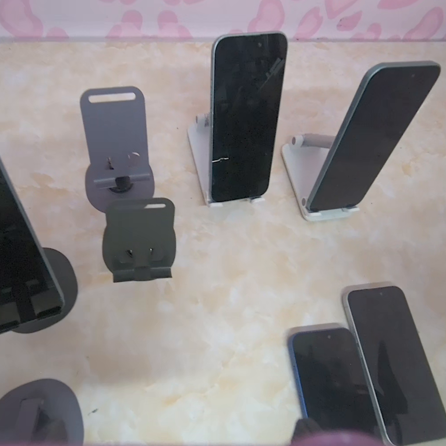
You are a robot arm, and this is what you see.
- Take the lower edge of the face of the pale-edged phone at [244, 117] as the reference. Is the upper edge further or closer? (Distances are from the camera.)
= closer
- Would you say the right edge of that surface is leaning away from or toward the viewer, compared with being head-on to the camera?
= away from the viewer
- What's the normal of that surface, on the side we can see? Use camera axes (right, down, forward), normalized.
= x=0.33, y=0.49, z=-0.81
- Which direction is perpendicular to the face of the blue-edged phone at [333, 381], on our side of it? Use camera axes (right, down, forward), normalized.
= x=0.23, y=-0.46, z=-0.86
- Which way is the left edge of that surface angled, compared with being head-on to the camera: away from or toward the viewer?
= toward the viewer
